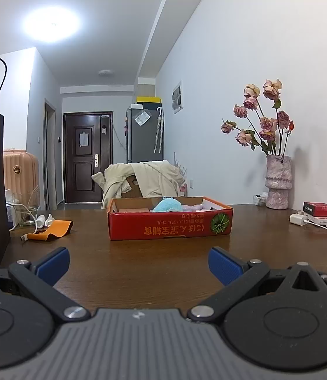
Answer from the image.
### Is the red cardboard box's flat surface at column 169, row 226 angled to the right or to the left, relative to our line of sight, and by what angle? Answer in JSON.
{"direction": "right", "degrees": 13}

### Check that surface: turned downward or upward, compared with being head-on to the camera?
Down.

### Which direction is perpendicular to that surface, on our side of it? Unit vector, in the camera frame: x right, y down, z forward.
(0.19, 0.15, -0.97)

